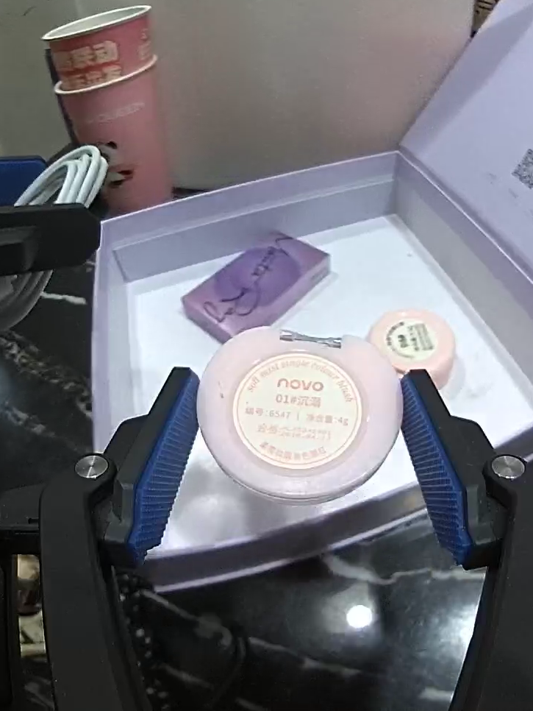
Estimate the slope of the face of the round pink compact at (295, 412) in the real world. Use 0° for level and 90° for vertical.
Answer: 11°.
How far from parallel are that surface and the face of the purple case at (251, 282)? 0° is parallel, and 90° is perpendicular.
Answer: 9°.
